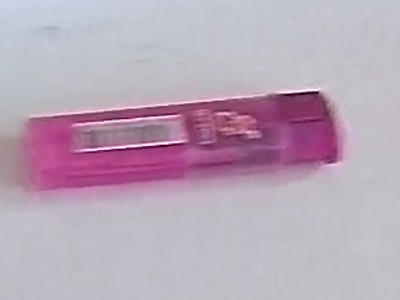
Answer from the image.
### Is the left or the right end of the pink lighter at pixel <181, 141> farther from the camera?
Right

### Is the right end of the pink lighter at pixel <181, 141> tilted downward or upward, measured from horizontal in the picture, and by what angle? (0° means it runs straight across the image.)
7 degrees up

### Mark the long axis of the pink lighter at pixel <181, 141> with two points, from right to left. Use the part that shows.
<339, 121> and <21, 160>

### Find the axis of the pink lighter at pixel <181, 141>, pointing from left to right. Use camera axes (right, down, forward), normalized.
(0.97, -0.11, 0.21)

